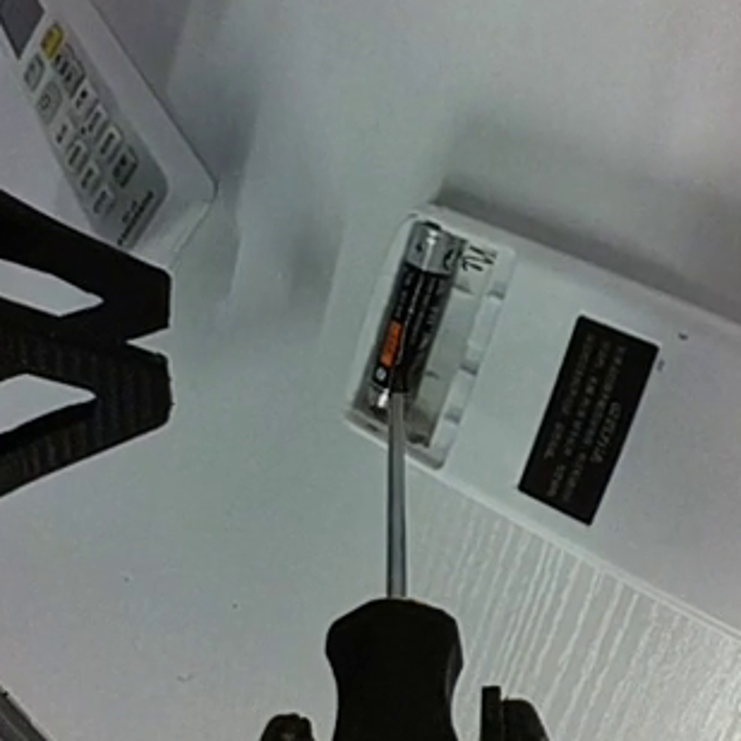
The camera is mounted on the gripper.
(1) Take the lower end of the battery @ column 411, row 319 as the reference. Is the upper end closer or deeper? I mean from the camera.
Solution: Closer
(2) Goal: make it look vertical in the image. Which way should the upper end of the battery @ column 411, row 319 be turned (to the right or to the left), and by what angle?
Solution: Turn it 18° to the left
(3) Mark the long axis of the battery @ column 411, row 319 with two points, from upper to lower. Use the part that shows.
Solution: column 441, row 225 and column 381, row 412
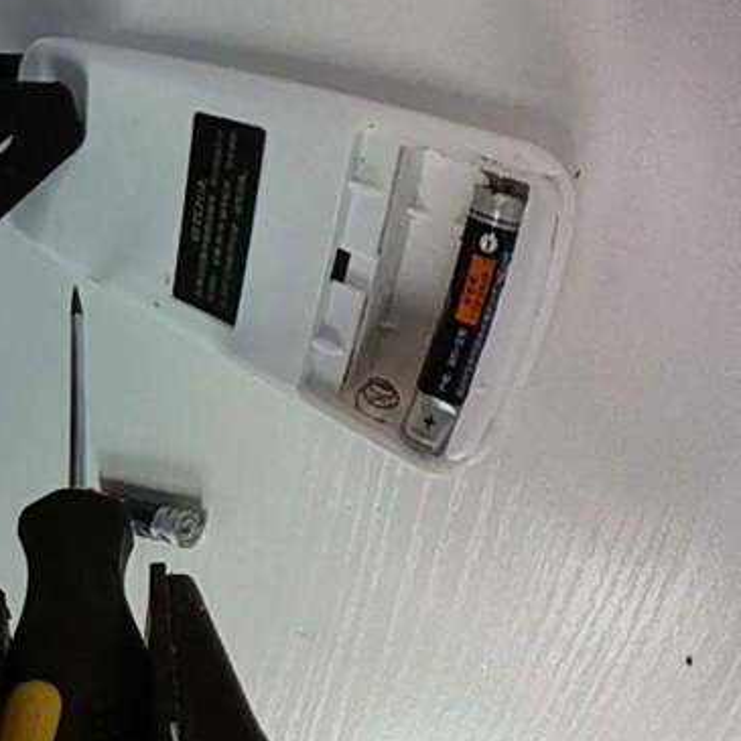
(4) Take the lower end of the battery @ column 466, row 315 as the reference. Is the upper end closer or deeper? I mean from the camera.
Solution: Closer
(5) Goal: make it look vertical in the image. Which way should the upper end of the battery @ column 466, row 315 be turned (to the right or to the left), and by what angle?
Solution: Turn it 17° to the left
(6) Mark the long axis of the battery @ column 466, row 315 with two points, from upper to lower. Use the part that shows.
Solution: column 502, row 177 and column 420, row 450
